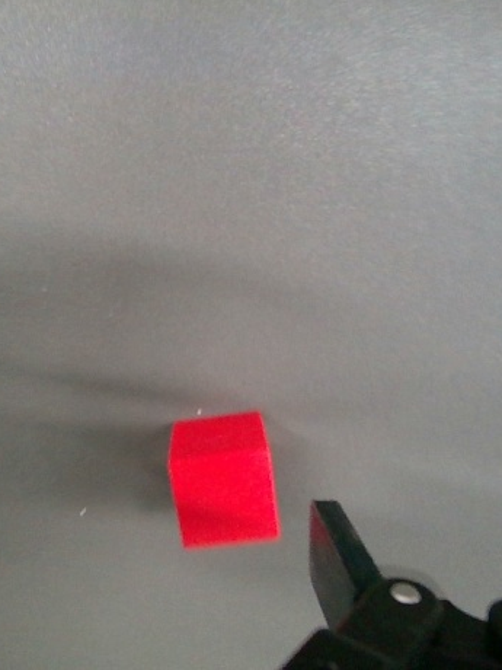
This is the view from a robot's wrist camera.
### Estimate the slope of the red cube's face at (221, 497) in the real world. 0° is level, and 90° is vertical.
2°.

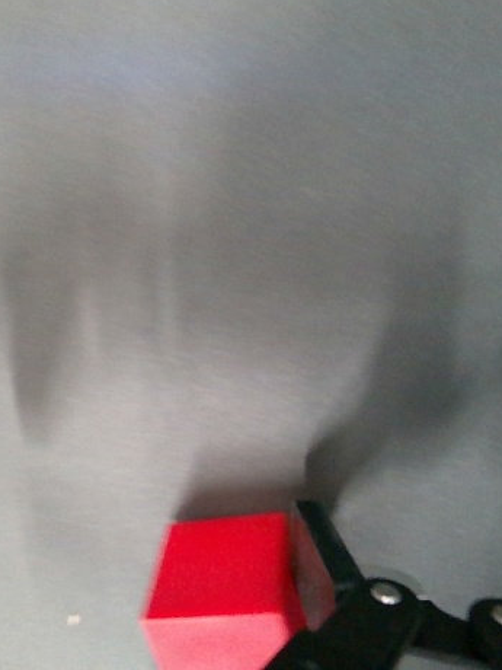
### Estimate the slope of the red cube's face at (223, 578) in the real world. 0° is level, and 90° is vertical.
89°.

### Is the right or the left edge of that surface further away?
The left edge.

